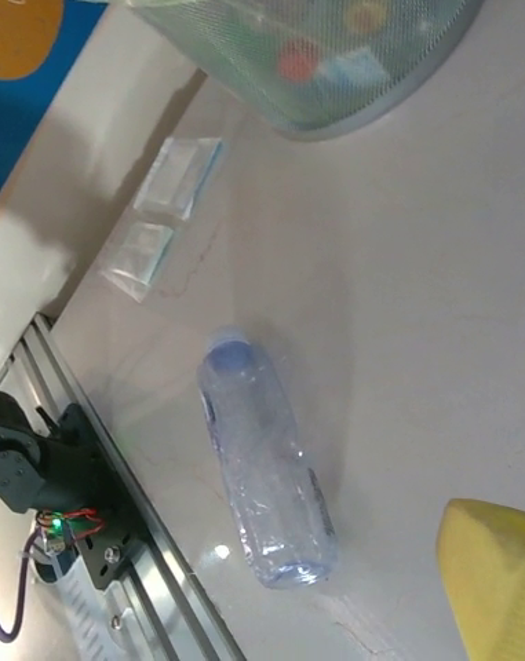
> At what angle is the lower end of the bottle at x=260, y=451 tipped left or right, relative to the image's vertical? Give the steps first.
Ends: lower x=300, y=586; upper x=224, y=330
Result: Right by 17°
